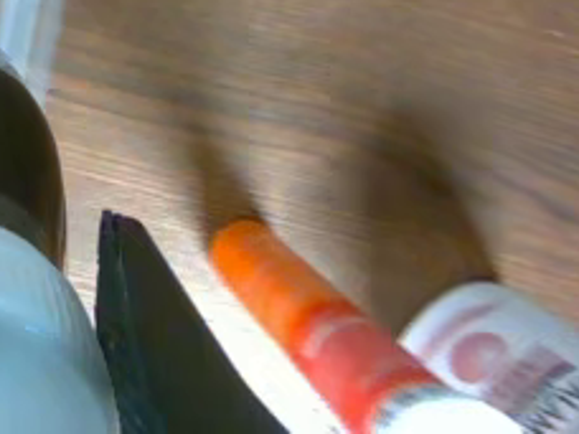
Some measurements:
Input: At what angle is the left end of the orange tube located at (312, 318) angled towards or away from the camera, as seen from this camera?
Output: Away from the camera by 57°.
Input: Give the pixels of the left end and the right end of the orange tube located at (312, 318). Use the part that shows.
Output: (220, 230) and (418, 420)
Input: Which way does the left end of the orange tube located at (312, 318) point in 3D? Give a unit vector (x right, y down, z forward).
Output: x=-0.39, y=-0.30, z=0.87
